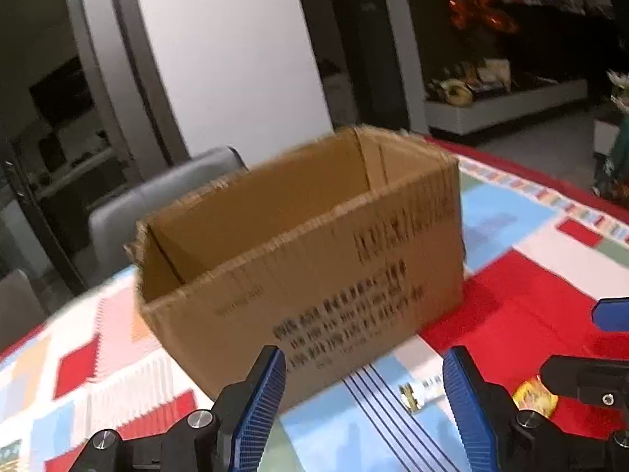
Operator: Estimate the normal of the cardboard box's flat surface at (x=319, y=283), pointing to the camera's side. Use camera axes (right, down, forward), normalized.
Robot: (0.39, 0.42, -0.82)
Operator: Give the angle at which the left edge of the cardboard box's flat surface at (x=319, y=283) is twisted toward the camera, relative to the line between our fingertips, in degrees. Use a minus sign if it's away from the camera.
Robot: 29
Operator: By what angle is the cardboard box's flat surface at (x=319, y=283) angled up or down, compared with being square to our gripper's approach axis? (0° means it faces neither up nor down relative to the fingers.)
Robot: down by 18°
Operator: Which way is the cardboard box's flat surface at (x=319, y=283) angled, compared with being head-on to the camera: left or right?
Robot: right
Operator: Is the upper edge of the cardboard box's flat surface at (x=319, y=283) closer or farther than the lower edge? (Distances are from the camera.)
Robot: closer
